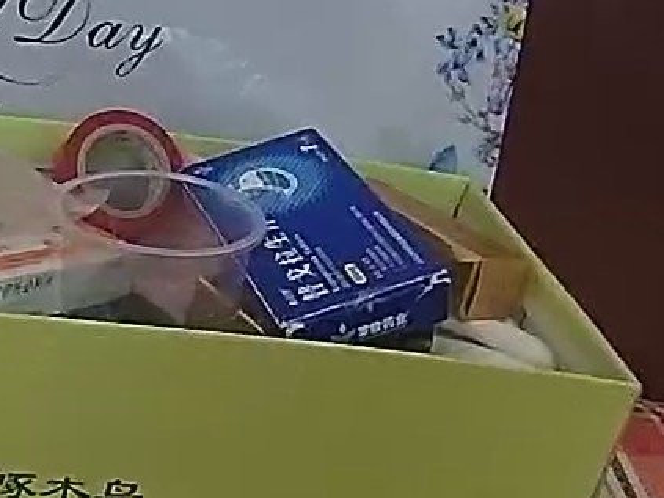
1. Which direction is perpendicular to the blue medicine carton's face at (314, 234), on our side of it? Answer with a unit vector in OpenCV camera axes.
(-0.11, -0.83, -0.55)
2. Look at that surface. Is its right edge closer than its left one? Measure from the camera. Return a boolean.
true
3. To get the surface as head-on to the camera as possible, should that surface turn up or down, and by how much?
turn it 57 deg down
